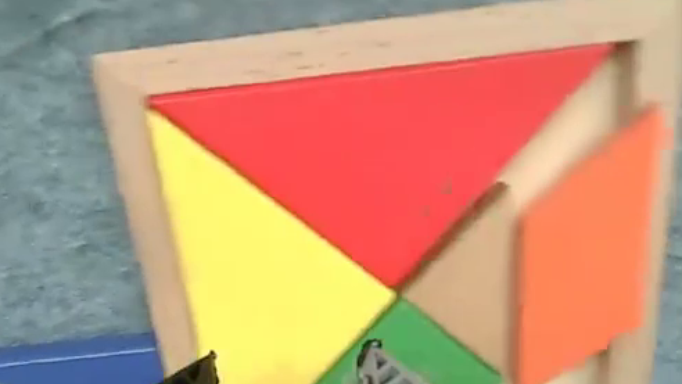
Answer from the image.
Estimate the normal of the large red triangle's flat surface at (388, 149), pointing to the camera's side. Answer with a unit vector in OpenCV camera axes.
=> x=0.11, y=0.24, z=-0.96
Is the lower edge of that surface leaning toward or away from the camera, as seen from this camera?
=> Away
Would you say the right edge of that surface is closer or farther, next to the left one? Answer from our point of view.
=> Farther
